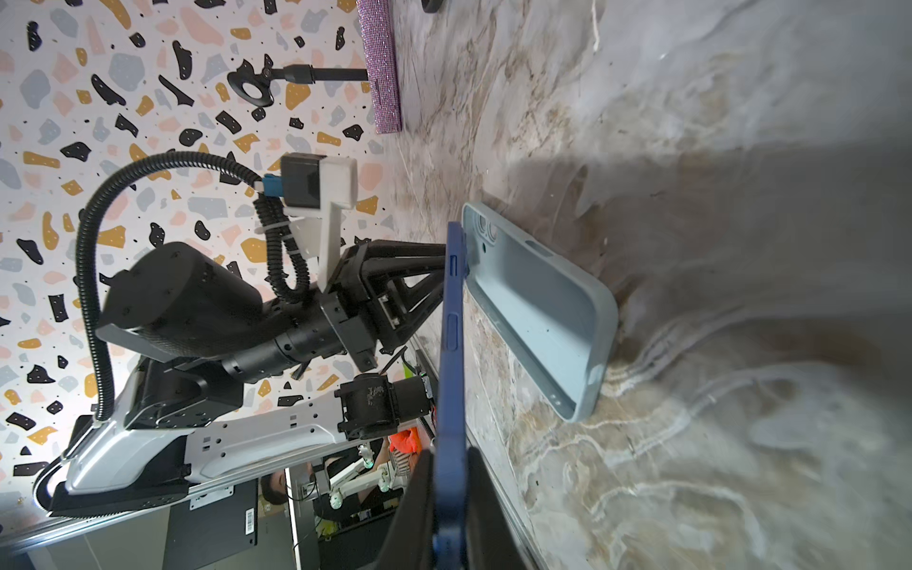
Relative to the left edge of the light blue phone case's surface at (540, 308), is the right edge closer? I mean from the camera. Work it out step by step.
Normal (right, down, forward): x=-0.93, y=0.23, z=-0.28
Result: yes

